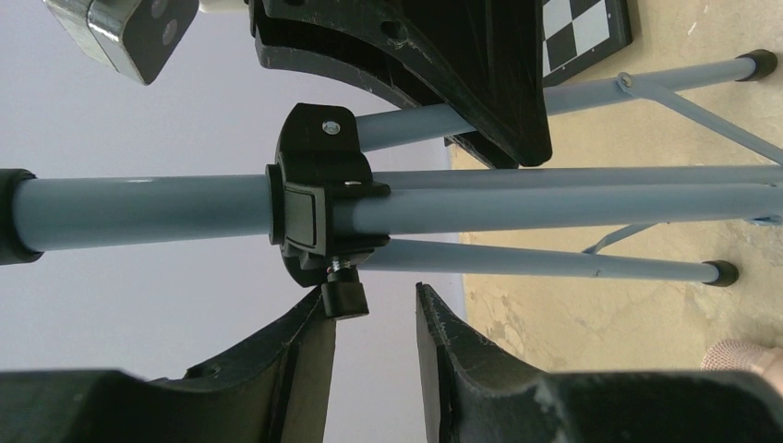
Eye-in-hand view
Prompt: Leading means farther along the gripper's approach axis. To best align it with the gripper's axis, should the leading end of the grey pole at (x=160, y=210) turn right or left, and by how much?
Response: turn it left by 74°

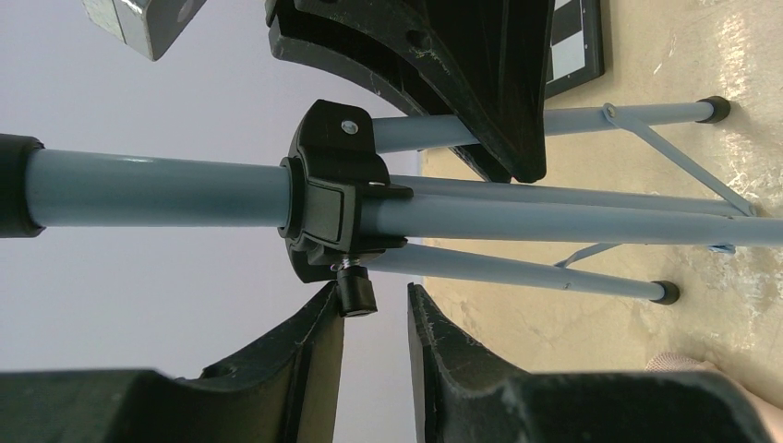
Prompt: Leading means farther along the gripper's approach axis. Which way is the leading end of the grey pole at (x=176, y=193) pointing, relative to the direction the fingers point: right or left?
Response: right

